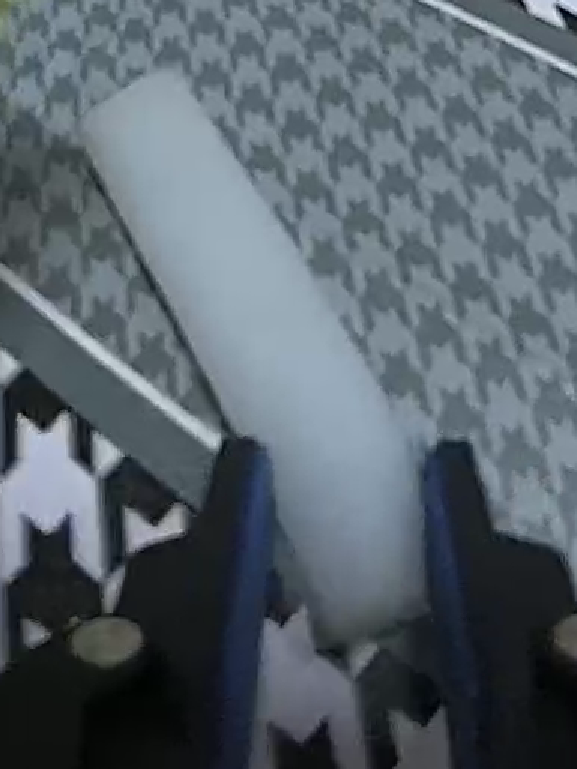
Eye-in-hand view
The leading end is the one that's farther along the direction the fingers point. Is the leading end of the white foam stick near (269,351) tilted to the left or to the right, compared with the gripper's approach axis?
left
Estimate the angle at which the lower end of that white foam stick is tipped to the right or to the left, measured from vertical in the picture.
right by 27 deg
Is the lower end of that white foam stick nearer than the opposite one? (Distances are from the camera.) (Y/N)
Y
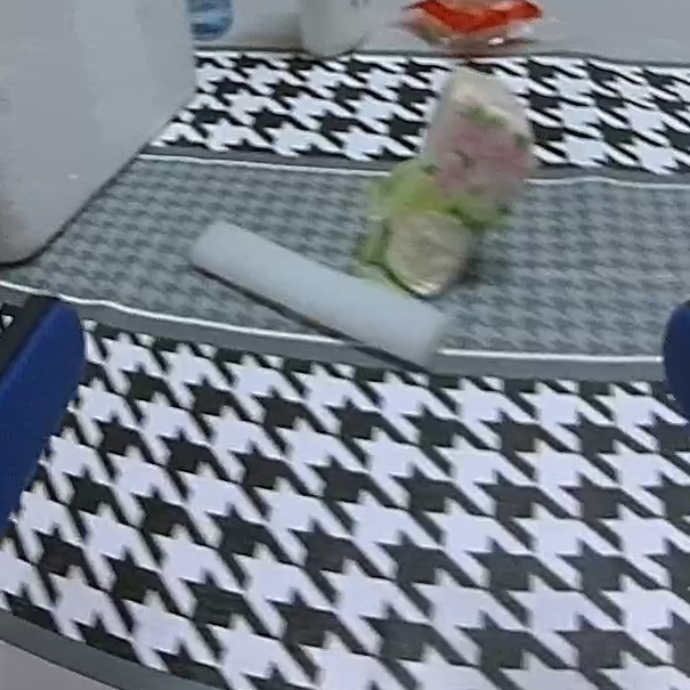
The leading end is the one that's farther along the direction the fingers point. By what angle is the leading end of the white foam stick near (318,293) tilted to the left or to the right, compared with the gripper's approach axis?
left by 57 deg
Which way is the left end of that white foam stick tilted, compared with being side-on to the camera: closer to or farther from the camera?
farther
